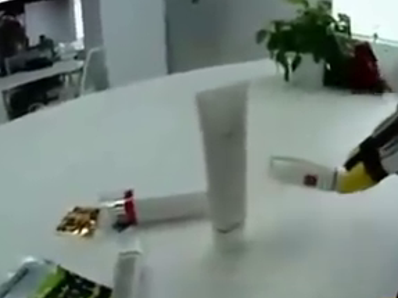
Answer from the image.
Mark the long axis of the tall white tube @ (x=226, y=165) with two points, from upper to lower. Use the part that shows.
(x=220, y=84) and (x=231, y=246)
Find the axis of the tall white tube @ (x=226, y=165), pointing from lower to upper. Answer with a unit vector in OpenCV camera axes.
[-0.10, -0.91, -0.39]
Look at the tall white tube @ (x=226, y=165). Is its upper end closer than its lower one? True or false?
true
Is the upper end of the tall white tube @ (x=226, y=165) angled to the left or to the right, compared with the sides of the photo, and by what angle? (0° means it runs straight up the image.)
4 deg left
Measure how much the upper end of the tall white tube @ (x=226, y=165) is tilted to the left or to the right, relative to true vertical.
2 deg left
